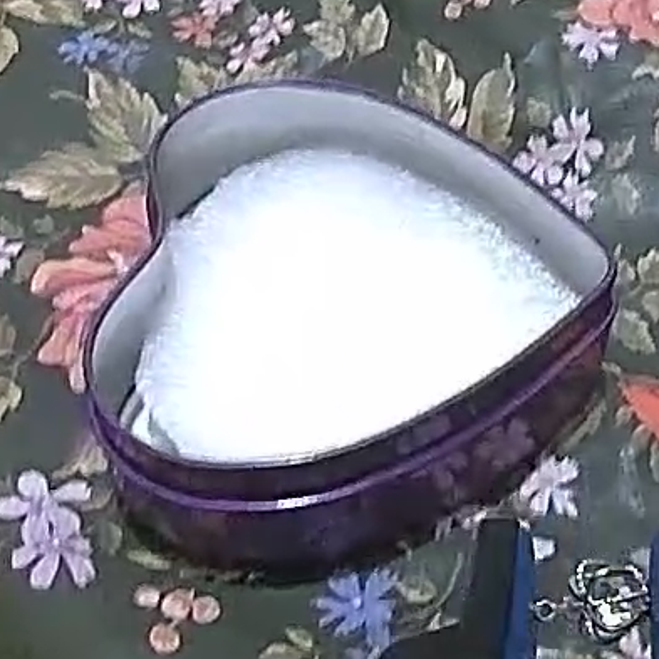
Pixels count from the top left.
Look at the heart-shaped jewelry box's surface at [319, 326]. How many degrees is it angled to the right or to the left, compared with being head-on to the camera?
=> 9° left
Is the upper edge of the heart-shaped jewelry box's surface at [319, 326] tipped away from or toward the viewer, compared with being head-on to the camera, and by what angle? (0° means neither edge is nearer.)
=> 43° away
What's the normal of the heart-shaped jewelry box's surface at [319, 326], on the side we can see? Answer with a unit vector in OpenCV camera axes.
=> [-0.11, -0.67, -0.73]
